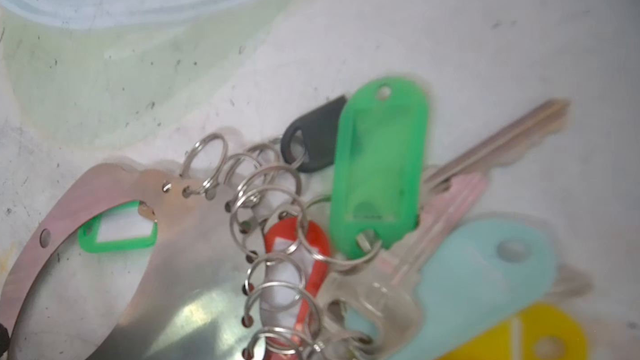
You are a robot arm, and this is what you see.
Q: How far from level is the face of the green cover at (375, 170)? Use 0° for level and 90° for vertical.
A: 2°
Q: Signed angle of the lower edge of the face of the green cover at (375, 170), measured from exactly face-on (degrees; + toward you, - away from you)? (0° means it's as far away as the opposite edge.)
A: 21
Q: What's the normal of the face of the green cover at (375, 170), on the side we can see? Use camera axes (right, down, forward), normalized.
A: [-0.09, -0.34, -0.94]
